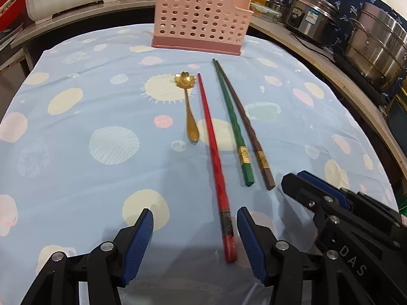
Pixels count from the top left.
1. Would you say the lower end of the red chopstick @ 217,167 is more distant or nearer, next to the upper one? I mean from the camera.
nearer
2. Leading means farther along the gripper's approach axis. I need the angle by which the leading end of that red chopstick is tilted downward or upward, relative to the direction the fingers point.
up by 42 deg
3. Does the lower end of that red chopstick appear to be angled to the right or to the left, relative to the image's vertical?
right
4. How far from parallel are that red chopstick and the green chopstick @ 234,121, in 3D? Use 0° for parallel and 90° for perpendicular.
2 deg
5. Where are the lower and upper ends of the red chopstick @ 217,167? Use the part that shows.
231,262 and 198,73
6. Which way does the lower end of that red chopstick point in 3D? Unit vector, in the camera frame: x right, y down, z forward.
(0.11, 0.80, -0.59)
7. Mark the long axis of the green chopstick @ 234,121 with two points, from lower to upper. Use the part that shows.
250,186 and 213,58
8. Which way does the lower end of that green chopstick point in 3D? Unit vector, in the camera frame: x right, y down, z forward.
(0.08, 0.80, -0.60)
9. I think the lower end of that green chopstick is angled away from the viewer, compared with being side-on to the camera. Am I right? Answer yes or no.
no
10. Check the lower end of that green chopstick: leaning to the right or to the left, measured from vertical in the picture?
right
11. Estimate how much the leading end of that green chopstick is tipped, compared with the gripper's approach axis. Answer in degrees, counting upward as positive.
41
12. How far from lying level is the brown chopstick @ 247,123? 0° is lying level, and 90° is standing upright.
1 deg
